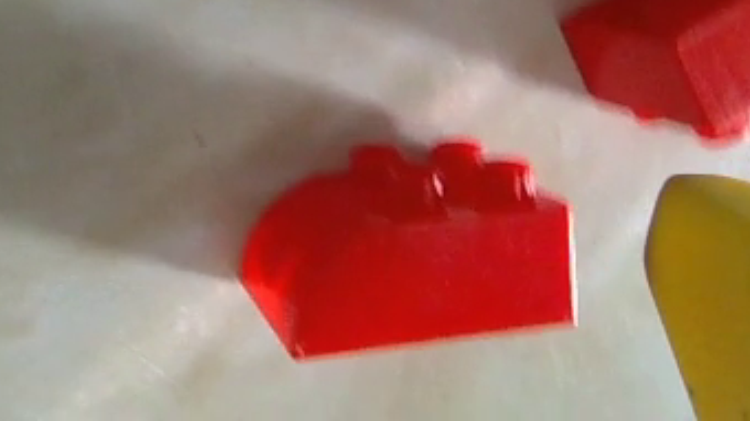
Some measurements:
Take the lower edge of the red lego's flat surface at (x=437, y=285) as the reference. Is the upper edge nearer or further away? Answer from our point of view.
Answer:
nearer
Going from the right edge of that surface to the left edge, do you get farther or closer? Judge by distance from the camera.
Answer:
closer
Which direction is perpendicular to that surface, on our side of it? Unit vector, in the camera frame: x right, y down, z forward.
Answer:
(0.33, 0.28, -0.90)
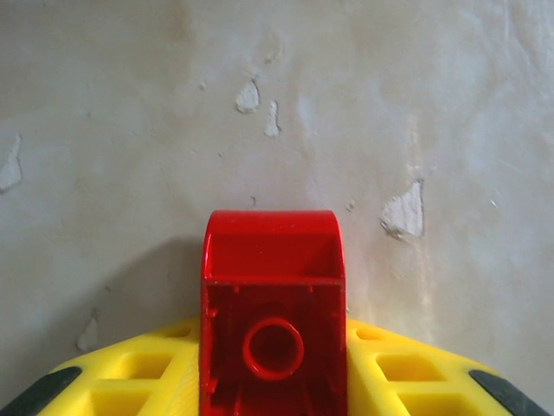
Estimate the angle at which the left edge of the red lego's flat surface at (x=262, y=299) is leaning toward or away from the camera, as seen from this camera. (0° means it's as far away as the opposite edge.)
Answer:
1° toward
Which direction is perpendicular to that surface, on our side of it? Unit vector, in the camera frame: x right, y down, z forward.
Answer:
(0.05, -0.09, -0.99)
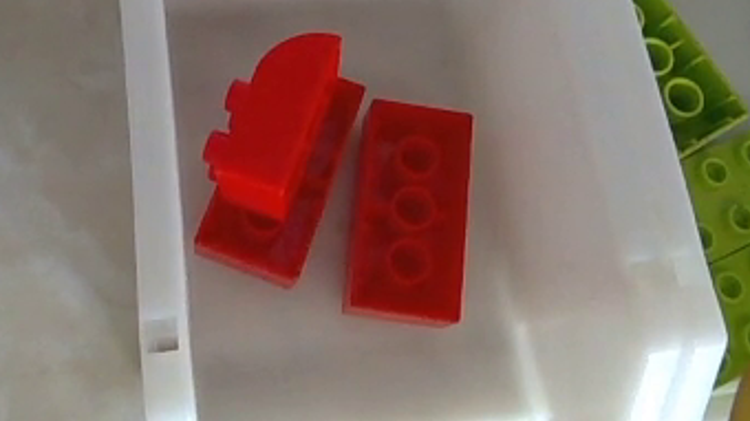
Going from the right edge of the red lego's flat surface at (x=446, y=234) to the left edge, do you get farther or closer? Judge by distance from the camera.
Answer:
closer
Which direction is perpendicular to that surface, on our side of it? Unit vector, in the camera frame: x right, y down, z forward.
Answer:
(0.13, -0.19, -0.97)
